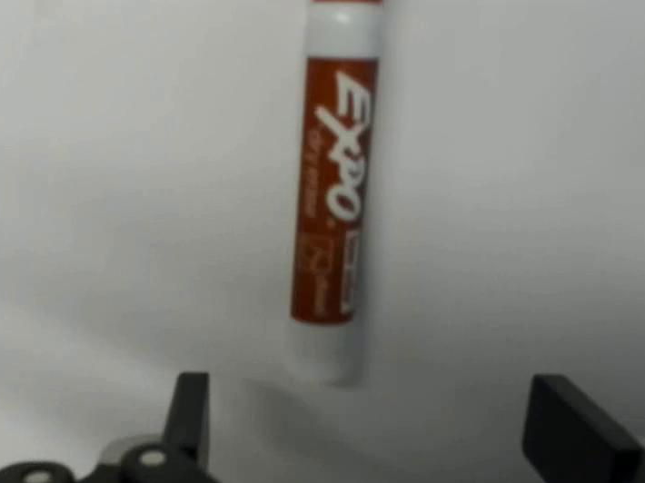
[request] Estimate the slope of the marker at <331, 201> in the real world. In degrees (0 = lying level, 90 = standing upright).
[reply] 4°.
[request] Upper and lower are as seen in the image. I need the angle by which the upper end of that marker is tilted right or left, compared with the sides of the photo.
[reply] Right by 3°.
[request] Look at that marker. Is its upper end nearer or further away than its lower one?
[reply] Nearer.
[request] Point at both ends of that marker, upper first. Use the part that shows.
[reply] <343, 0> and <320, 382>
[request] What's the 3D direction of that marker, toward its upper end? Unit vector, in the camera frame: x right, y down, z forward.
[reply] x=0.05, y=-0.97, z=-0.25
